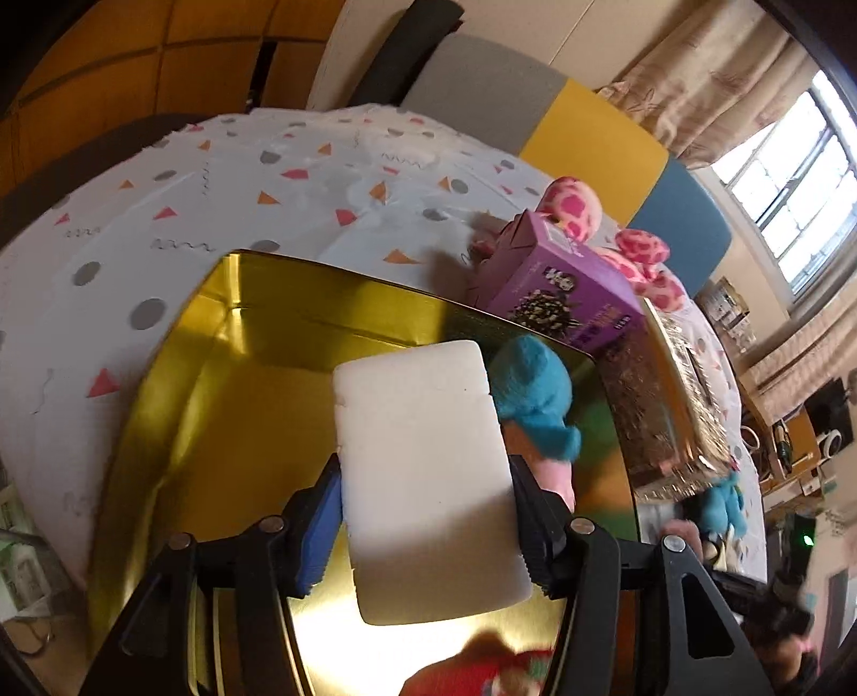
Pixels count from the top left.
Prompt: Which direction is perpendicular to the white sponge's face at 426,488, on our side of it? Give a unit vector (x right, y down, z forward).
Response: (-0.08, -0.50, -0.86)

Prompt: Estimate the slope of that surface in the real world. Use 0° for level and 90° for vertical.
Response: 26°

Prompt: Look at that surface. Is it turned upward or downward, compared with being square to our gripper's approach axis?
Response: up

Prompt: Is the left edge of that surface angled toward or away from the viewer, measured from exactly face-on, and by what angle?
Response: away by 5°

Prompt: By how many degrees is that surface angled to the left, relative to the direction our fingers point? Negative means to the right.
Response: 8

